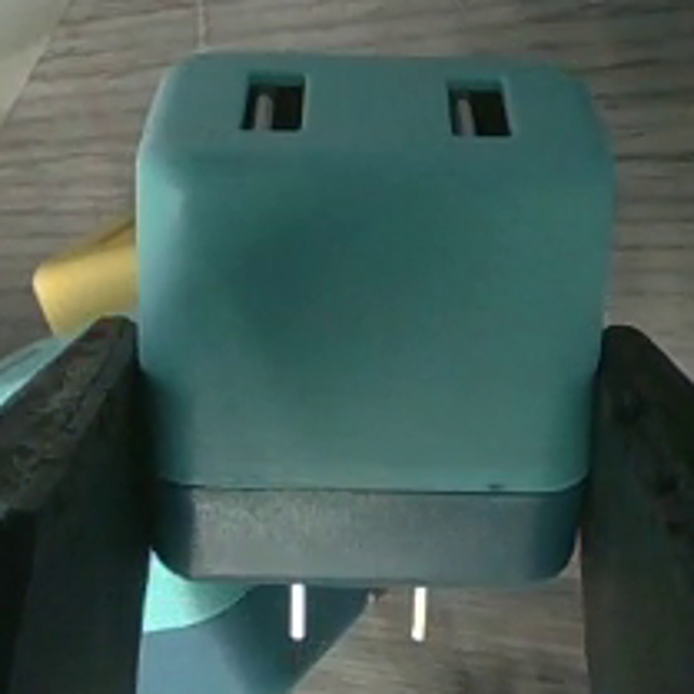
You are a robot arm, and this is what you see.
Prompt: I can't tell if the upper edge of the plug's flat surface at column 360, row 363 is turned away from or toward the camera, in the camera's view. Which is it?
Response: Toward the camera.

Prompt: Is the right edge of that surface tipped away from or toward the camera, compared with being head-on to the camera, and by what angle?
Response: Toward the camera by 3°.

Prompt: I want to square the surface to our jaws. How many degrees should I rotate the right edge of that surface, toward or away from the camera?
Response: Turn it away from the camera by 2°.

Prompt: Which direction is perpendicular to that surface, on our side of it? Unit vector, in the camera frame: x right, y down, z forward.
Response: [-0.05, 0.42, -0.91]

